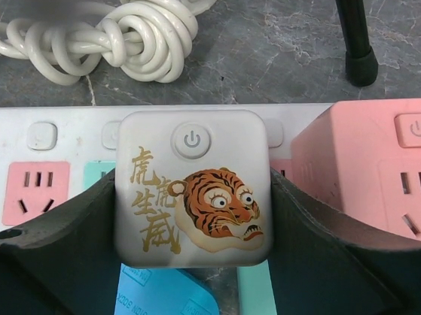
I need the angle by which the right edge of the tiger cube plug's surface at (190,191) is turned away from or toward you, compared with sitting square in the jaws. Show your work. Normal (right, down, forward): (0.03, -0.15, -0.99)
Line between the fingertips: (1.00, 0.00, 0.03)
Result: 0 degrees
